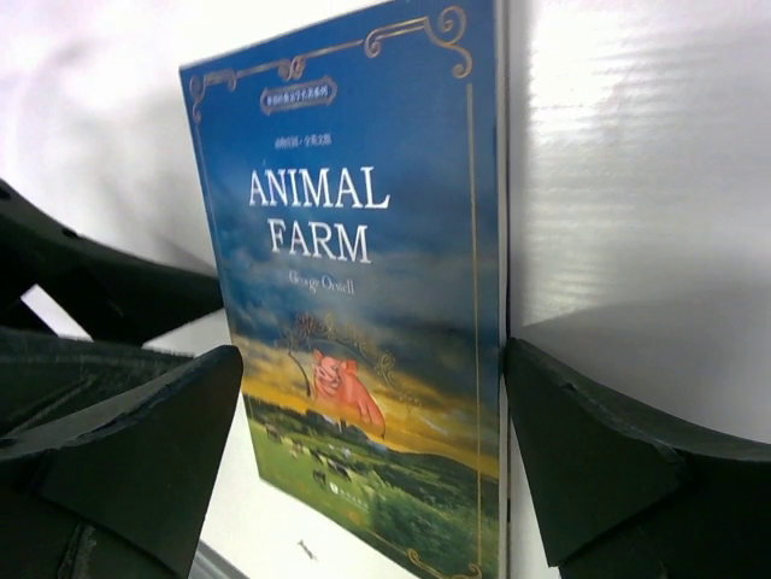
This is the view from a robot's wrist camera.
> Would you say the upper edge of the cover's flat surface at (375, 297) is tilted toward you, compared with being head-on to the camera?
yes
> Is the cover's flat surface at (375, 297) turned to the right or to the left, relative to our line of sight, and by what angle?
41 degrees left
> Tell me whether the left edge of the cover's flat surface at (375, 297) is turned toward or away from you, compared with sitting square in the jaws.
away
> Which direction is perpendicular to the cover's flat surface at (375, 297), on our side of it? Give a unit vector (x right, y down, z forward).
[-0.61, 0.29, -0.74]
